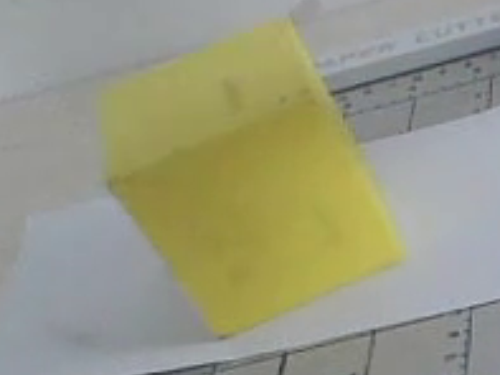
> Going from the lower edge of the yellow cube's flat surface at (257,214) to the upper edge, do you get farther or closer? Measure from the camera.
closer
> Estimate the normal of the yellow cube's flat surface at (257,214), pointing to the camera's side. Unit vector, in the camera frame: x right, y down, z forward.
(0.10, 0.46, -0.88)
